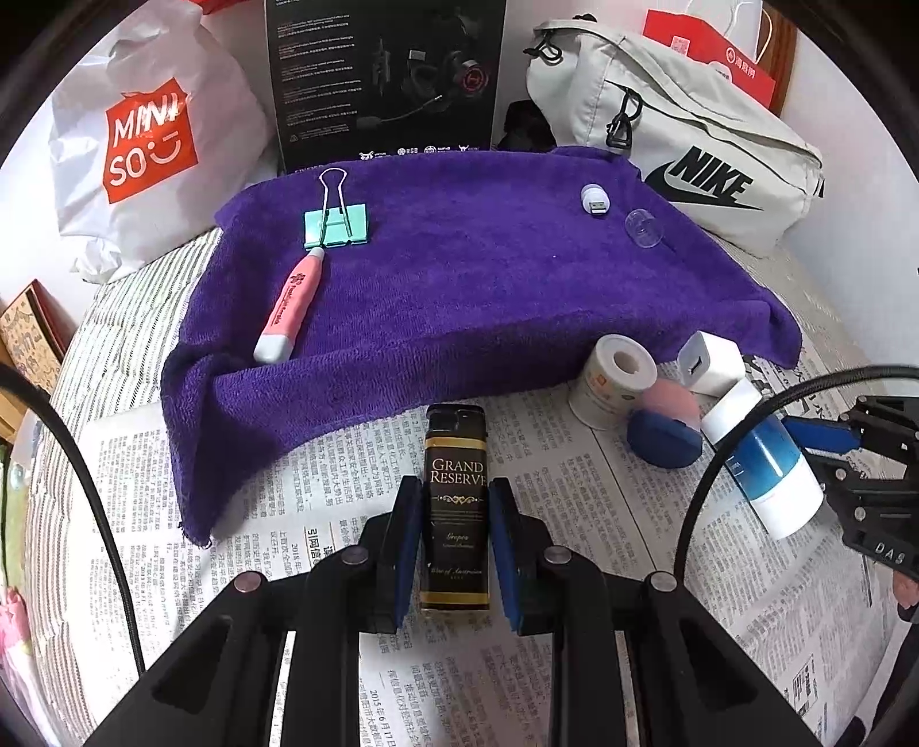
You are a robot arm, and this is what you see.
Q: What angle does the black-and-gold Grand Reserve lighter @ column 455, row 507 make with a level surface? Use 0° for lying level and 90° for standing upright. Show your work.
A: Ends: lower column 456, row 610; upper column 455, row 404
Axis, upper to lower (right, down, forward): x=0.01, y=0.83, z=-0.56
Up: x=0.04, y=-0.58, z=-0.81
Result: 1 degree
